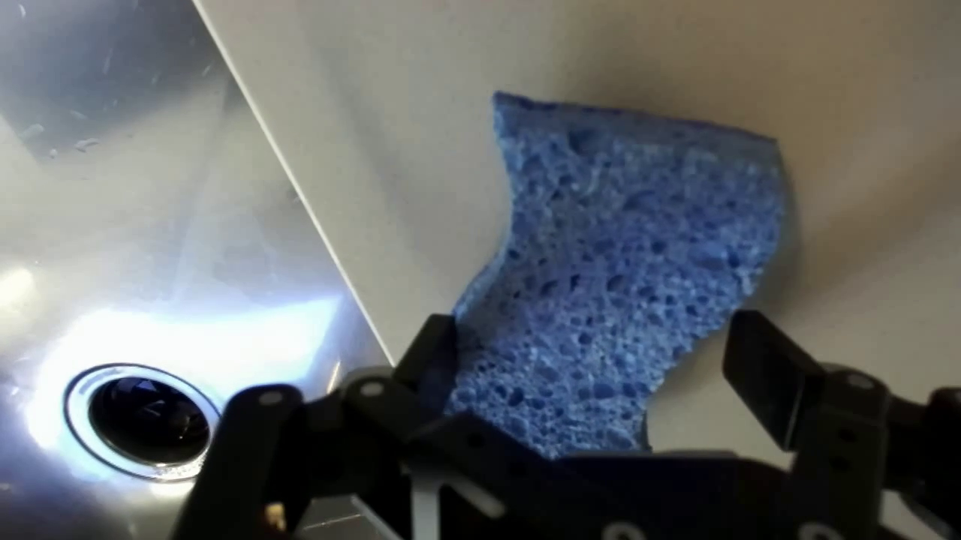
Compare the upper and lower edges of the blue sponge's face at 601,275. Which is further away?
Lower.

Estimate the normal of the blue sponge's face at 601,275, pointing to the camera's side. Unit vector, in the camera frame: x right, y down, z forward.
(-0.05, 0.46, -0.89)

